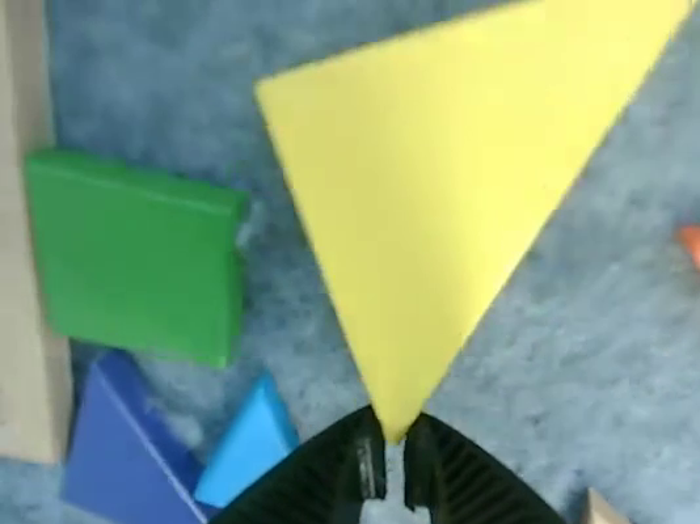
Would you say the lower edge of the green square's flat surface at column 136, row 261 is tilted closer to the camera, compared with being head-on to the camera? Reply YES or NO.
NO
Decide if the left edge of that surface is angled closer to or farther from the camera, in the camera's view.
Farther
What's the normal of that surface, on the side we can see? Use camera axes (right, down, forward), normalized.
[-0.22, 0.42, -0.88]
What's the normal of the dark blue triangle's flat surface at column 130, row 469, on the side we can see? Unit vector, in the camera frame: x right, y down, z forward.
[-0.20, 0.42, -0.88]
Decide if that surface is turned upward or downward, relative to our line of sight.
Down
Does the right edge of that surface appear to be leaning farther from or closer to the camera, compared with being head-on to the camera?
Closer
